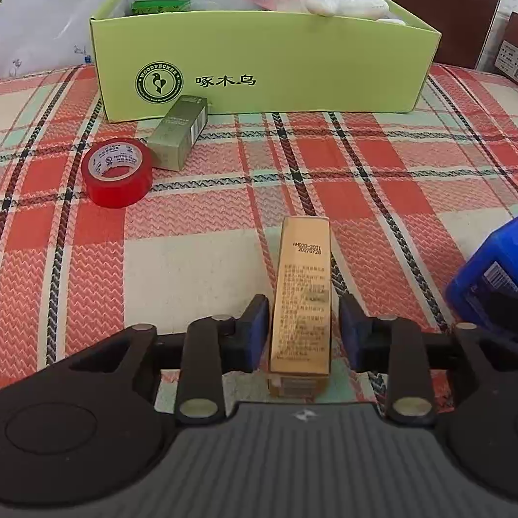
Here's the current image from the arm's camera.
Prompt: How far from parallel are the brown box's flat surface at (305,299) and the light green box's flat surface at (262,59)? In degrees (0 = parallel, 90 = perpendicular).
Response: 85°

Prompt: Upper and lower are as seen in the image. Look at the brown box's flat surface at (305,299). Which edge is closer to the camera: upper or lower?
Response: The lower edge

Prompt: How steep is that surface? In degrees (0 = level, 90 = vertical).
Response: 8°

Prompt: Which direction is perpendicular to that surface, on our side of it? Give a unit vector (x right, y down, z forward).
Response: (-0.05, -0.59, -0.80)

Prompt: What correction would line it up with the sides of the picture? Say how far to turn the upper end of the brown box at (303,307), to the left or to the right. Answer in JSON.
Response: {"turn": "left", "degrees": 2}

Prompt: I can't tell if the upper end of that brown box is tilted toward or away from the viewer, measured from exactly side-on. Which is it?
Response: Away

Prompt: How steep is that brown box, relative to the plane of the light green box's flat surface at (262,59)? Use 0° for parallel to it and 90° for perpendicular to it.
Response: 72°

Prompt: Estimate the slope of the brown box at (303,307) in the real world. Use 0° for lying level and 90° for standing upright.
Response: 2°

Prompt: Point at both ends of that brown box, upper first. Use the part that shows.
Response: (305,216) and (300,398)

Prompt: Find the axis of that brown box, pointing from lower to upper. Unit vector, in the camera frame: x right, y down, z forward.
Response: (0.10, -0.80, 0.59)

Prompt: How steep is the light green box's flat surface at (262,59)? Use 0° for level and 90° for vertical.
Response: 89°

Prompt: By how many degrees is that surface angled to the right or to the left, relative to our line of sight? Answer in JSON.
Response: {"direction": "right", "degrees": 12}

